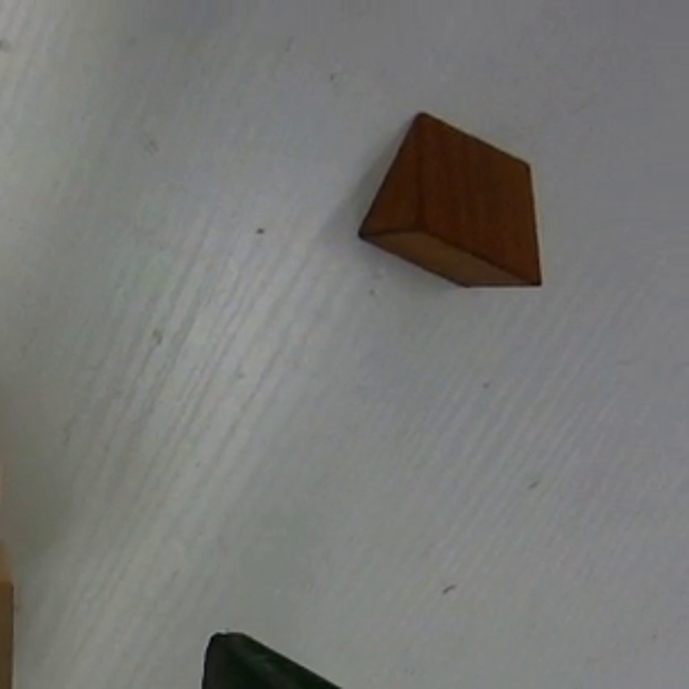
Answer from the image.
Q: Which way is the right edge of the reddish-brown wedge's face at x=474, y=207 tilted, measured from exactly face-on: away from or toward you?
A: Away from me.
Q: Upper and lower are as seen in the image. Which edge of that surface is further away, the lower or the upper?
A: The upper edge.
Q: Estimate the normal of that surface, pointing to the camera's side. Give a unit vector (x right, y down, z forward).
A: (0.53, -0.42, -0.73)
